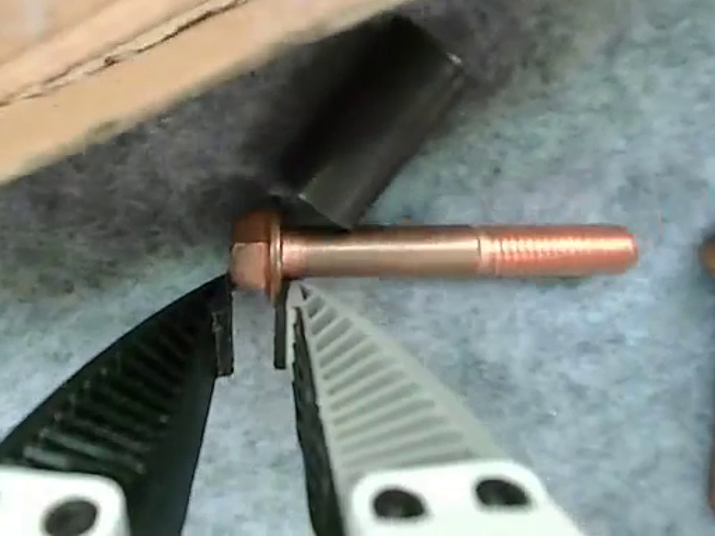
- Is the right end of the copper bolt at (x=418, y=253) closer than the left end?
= No.
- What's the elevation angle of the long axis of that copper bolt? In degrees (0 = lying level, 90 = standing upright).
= 2°.
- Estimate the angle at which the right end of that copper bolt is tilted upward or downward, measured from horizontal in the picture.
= 2° upward.
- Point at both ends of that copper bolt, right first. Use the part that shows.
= (x=637, y=247) and (x=230, y=258)
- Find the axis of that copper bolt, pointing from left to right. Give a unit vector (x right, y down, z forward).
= [0.99, -0.04, 0.14]
